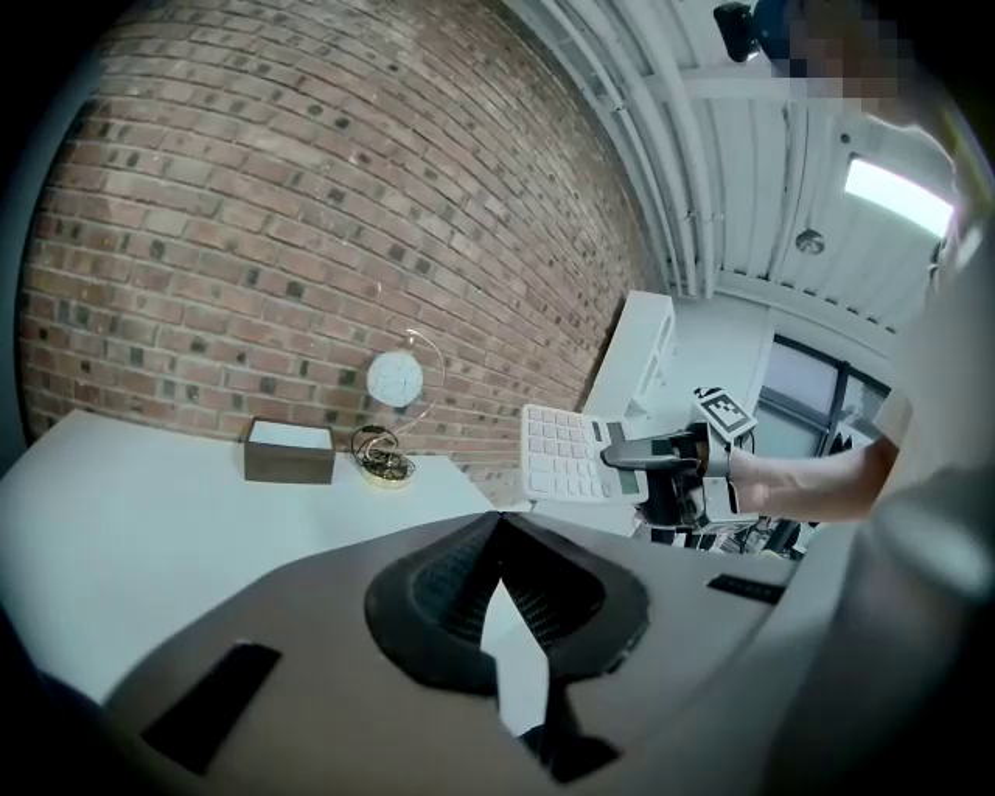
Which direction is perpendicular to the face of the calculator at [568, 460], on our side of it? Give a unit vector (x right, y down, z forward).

x=0.15, y=-0.62, z=-0.77

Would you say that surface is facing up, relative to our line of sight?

yep

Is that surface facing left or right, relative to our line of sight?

right

